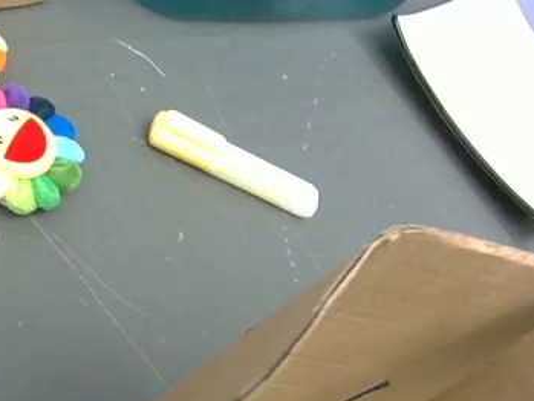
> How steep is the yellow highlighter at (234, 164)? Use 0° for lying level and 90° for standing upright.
3 degrees
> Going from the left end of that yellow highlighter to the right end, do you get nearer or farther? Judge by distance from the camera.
farther
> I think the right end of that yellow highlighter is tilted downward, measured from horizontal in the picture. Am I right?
yep
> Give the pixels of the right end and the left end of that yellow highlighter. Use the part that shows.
(316, 209) and (153, 121)
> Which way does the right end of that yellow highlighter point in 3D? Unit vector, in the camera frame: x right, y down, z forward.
x=0.78, y=0.44, z=0.44
